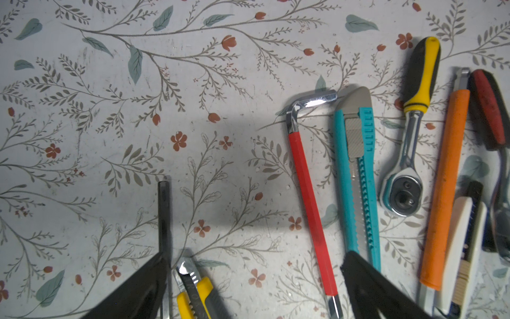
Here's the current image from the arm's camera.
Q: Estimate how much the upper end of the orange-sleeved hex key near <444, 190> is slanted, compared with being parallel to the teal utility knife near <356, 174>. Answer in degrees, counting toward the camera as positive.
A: -16
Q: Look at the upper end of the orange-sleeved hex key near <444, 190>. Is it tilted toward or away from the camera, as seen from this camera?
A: Away.
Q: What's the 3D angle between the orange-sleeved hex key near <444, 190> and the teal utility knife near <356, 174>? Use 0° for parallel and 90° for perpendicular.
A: 19 degrees.
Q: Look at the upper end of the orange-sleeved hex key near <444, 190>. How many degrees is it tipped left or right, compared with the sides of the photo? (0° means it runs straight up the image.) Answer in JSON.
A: {"direction": "right", "degrees": 9}
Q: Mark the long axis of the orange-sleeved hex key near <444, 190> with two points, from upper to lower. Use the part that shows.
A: <464, 67> and <425, 312>
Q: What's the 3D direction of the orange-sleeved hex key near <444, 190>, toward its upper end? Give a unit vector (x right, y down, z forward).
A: [0.28, -0.95, 0.11]
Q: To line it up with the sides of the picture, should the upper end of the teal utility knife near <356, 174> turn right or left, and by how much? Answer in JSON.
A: {"turn": "right", "degrees": 4}
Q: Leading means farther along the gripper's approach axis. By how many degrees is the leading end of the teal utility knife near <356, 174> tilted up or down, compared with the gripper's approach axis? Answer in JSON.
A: {"direction": "up", "degrees": 61}
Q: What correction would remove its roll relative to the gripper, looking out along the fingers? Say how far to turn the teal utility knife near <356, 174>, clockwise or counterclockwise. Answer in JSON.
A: {"turn": "clockwise", "degrees": 3}
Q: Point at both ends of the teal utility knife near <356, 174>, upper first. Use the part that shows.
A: <351, 89> and <362, 267>
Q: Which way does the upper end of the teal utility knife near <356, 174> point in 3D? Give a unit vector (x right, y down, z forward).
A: [-0.04, -1.00, 0.05]
